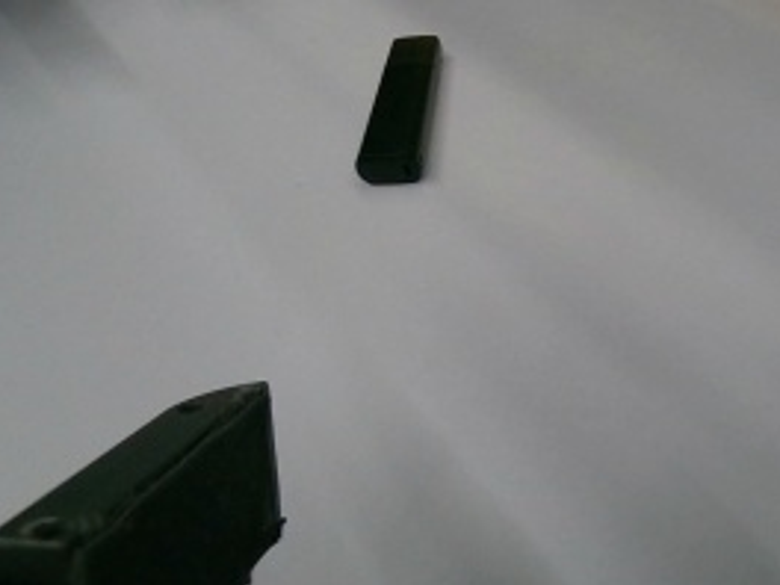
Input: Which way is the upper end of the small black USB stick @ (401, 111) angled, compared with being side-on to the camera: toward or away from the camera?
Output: Away
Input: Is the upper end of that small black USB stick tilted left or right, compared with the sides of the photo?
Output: Right
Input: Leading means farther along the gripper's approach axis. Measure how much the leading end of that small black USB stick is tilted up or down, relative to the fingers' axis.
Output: 40° up
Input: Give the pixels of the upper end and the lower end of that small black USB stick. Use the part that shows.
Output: (419, 30) and (384, 186)
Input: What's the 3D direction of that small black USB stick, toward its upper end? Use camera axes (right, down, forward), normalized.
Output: x=0.15, y=-0.80, z=0.58
